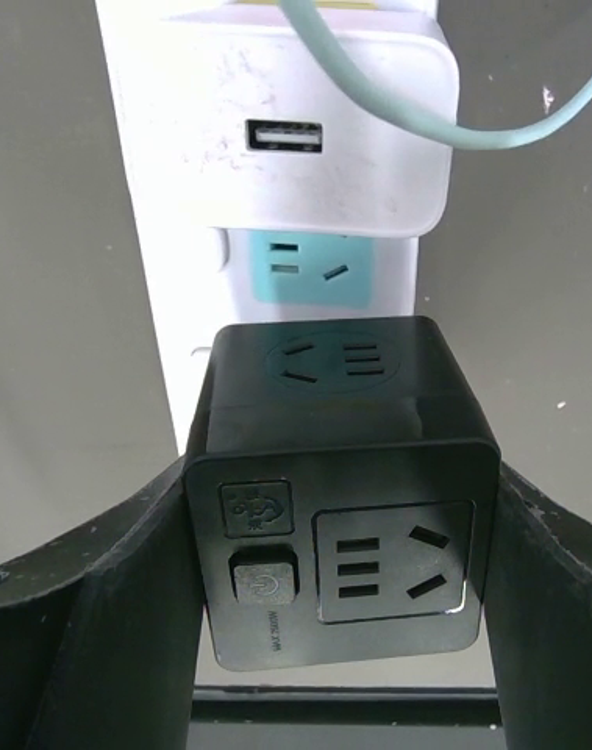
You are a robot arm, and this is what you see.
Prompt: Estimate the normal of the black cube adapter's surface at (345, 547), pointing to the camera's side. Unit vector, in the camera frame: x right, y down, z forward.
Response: x=0.00, y=0.45, z=-0.89

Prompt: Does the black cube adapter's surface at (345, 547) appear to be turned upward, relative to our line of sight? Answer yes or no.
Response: No

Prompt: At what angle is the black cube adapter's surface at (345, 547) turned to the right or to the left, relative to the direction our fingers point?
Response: 6° right

